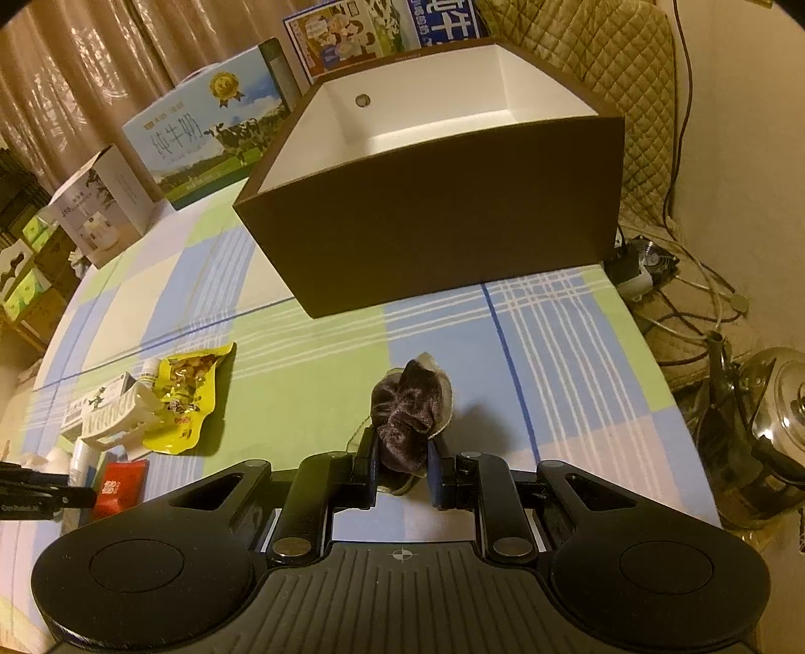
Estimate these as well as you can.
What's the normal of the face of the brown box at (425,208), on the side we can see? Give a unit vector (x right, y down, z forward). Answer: x=0.03, y=0.78, z=-0.62
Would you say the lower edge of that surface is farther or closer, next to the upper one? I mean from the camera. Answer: farther
